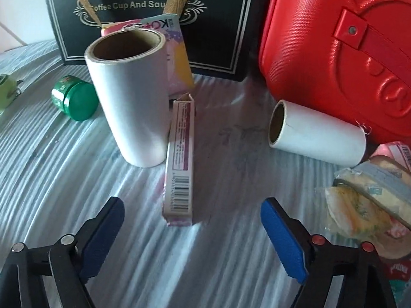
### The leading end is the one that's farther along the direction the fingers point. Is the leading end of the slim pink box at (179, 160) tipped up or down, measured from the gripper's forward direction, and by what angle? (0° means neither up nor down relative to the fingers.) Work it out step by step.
Ends: upper (184, 94); lower (176, 225)
Axis, lower to upper (right, down, forward): x=-0.02, y=-0.85, z=0.52
Fingers: x=-0.07, y=-0.30, z=0.95
Result: up by 41°

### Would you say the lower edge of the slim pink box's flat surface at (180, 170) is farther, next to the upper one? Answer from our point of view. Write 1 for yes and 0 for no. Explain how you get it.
Normal (right, down, forward): x=0.10, y=-0.52, z=-0.85
Result: 0

